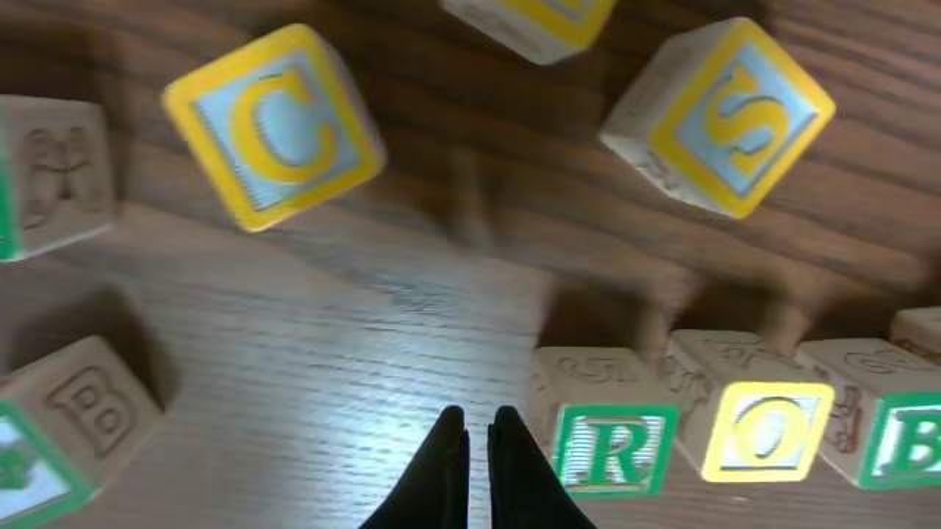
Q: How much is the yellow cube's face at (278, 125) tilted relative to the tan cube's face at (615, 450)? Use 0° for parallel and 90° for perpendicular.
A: 1 degree.
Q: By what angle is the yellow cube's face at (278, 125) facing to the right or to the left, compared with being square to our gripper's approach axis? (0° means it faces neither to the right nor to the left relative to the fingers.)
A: 7 degrees right.
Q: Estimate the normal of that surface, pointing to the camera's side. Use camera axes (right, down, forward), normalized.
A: x=0.10, y=0.28, z=-0.95
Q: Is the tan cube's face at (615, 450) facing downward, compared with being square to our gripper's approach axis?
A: Nope.
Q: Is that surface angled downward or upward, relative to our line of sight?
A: Down.
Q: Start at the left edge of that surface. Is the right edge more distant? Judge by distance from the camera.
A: Yep.
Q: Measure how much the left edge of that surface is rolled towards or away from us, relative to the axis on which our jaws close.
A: 6 degrees towards.
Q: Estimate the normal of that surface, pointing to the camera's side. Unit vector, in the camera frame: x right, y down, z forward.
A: x=0.09, y=0.29, z=-0.95
